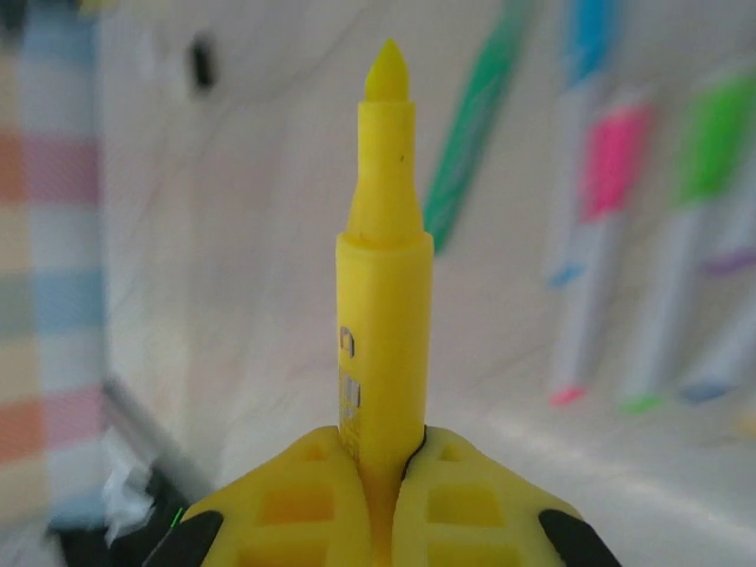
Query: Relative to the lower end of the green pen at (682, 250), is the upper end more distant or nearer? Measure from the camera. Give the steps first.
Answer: Ends: upper (735, 61); lower (638, 414)
Axis, lower to upper (right, down, forward): (0.05, -0.95, -0.32)
Result: nearer
